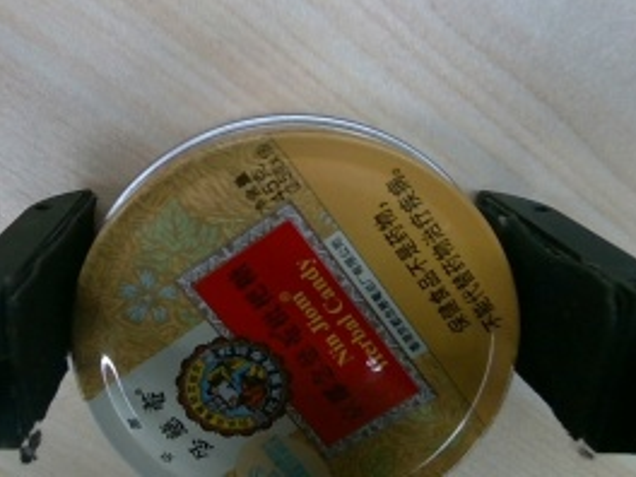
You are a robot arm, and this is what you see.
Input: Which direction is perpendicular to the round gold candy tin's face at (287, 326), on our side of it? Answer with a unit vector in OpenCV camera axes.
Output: [0.14, 0.34, -0.93]
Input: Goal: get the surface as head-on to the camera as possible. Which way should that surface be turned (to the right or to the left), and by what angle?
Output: turn it 5 degrees to the left
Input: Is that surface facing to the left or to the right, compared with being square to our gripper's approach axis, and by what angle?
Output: 1 degree to the left
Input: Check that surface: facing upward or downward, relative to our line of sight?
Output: downward
